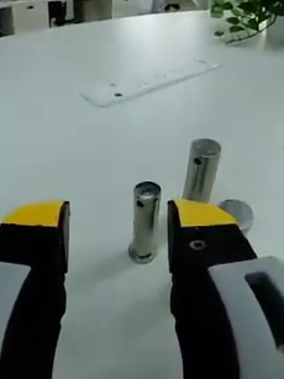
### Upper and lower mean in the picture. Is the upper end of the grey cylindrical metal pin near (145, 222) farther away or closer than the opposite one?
closer

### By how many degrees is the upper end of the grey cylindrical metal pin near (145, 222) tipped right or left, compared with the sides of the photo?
right by 4°

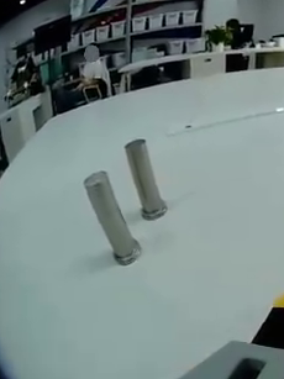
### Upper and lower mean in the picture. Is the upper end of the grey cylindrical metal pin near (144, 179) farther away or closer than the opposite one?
closer

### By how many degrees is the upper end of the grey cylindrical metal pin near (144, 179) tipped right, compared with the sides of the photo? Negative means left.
-16

